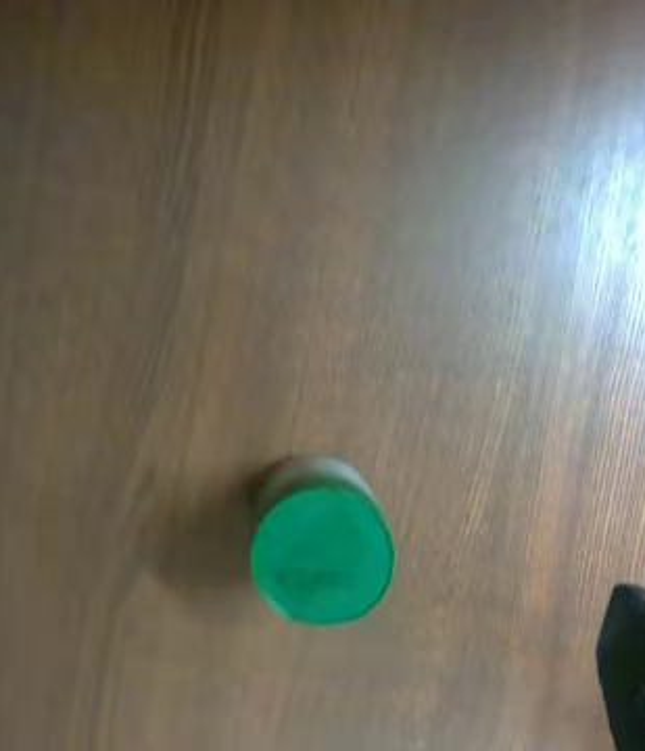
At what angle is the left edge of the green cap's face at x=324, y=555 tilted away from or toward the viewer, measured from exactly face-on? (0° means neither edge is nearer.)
toward by 3 deg
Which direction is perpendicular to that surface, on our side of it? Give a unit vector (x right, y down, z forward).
(0.05, 0.06, -1.00)
